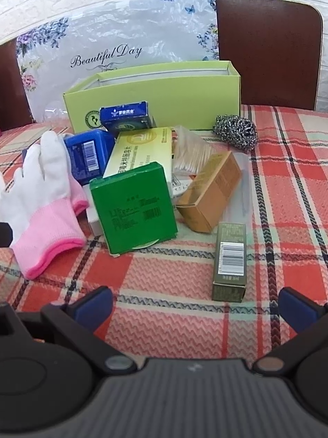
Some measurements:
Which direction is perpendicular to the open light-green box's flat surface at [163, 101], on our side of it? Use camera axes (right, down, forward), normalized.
x=-0.11, y=0.70, z=-0.71

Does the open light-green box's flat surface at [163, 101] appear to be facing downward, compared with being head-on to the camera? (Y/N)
Y

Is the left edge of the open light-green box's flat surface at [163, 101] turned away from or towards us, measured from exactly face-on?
away

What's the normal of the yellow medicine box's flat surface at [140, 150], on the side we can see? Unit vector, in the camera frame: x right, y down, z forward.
x=-0.10, y=-0.70, z=-0.70

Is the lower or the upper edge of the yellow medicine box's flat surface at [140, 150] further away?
upper

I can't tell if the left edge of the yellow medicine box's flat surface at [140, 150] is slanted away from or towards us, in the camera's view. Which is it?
away

